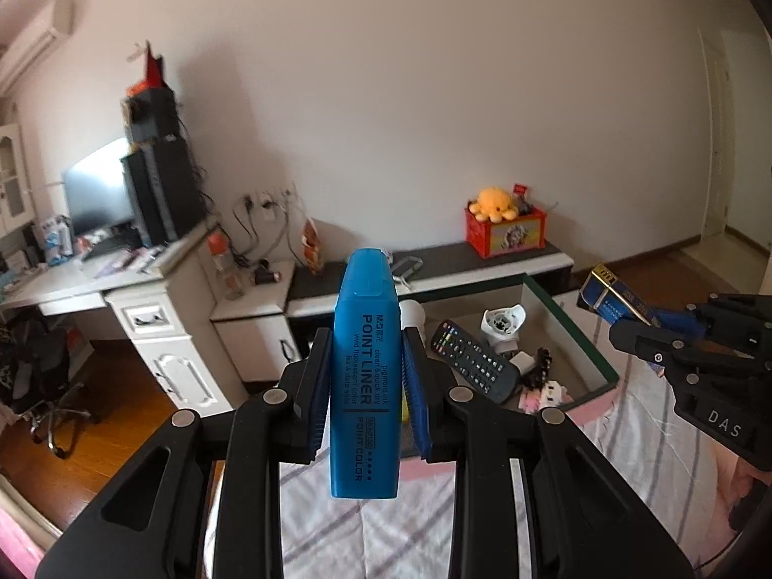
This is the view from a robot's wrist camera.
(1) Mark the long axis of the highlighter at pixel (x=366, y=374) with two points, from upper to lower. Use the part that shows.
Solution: (x=367, y=248) and (x=364, y=498)
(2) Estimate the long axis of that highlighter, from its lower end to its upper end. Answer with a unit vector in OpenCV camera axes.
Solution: [-0.03, -0.87, 0.49]
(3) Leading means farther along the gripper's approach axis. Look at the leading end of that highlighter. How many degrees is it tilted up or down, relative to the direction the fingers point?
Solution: up by 39 degrees
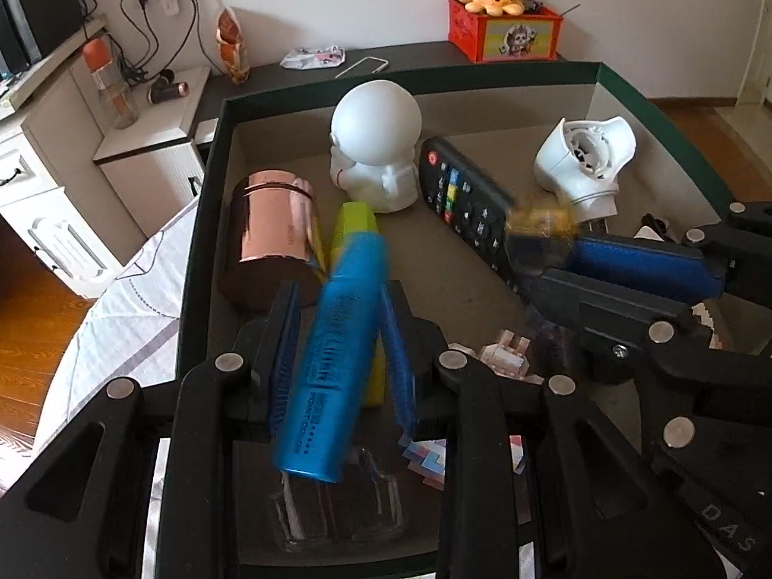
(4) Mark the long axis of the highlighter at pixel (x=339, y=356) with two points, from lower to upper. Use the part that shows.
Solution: (x=303, y=477) and (x=372, y=232)
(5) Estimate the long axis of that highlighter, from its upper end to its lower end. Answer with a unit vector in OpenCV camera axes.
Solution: [-0.18, 0.86, -0.48]
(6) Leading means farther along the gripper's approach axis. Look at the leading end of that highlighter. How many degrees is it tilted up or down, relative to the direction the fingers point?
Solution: up by 33 degrees
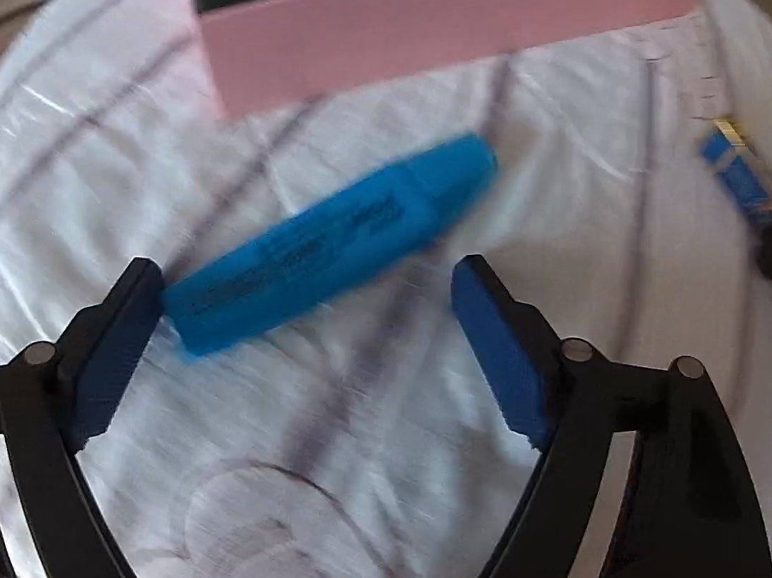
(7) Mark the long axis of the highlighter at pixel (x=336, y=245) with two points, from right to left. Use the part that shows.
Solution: (x=491, y=149) and (x=175, y=330)
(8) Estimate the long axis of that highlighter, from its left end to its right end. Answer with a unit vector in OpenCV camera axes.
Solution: [0.82, -0.52, 0.25]
